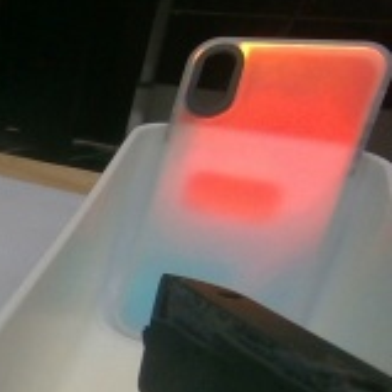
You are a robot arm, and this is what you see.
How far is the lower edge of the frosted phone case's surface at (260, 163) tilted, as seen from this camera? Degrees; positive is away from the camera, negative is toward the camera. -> 6
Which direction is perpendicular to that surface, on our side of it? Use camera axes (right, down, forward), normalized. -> (0.05, 0.15, -0.99)
